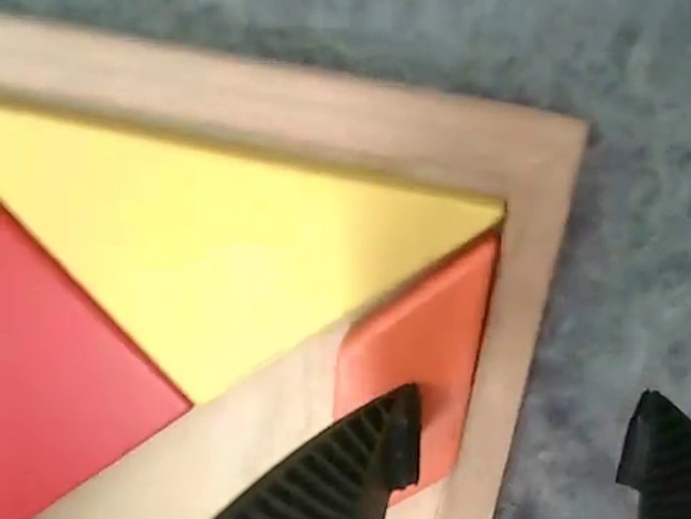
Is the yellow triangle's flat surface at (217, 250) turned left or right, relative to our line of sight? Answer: left
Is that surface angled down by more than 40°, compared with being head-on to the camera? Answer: no
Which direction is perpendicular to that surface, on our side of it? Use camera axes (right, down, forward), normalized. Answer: (-0.19, 0.37, -0.91)
